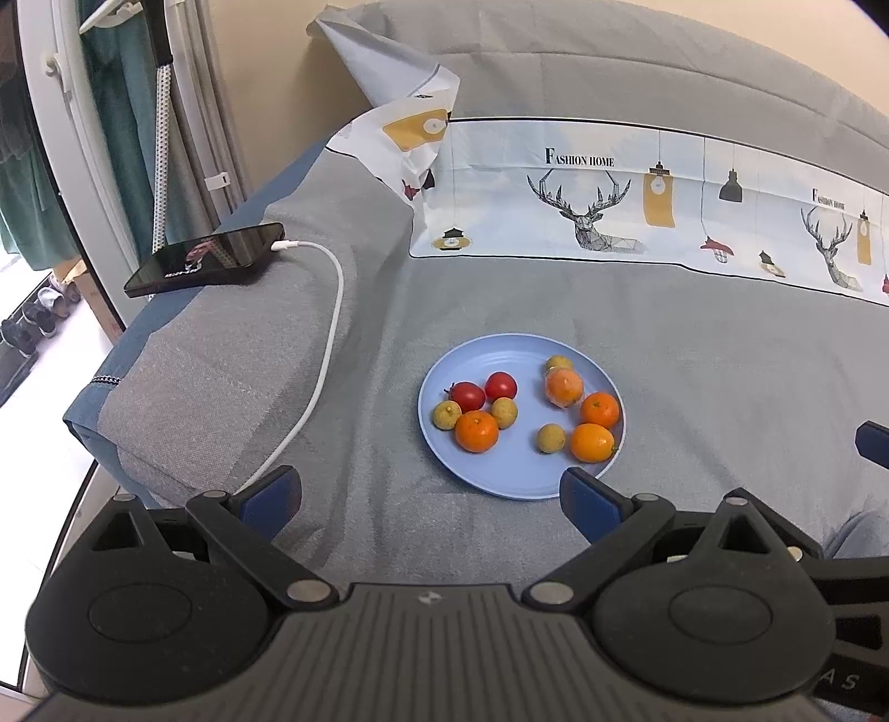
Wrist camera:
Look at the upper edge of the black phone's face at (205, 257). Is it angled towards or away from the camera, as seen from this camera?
away from the camera
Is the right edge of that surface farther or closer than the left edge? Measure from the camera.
closer
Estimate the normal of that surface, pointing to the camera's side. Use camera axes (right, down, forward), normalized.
[-0.07, -0.69, -0.72]
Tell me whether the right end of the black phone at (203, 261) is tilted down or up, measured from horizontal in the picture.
up
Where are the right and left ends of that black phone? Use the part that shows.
(286, 245) and (122, 283)
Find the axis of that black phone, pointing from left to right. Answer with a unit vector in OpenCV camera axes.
[1.00, -0.09, 0.01]
